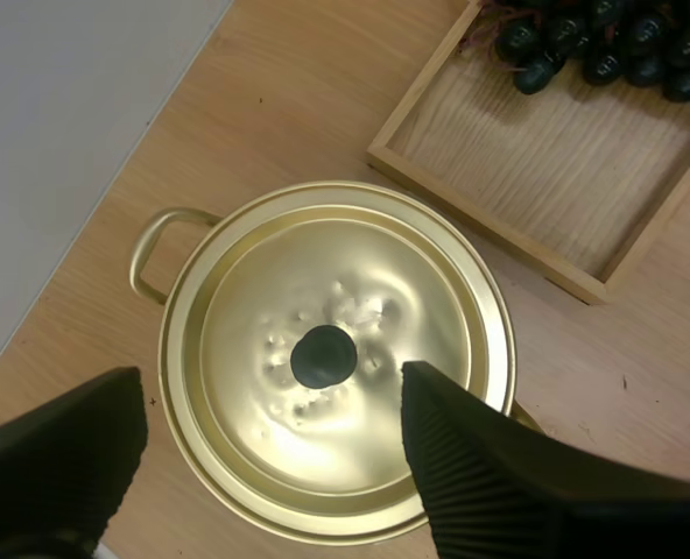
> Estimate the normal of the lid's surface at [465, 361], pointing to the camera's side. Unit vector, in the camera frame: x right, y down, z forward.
x=-0.11, y=-0.08, z=-0.99
